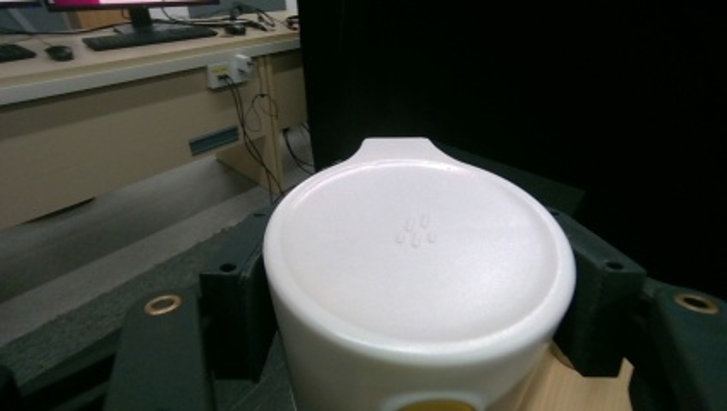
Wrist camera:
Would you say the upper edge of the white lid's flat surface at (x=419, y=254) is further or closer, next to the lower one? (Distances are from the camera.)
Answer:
further
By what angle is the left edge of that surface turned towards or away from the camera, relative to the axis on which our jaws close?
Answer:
1° towards
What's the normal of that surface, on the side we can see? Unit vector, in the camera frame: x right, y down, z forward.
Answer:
(0.02, -0.77, -0.64)
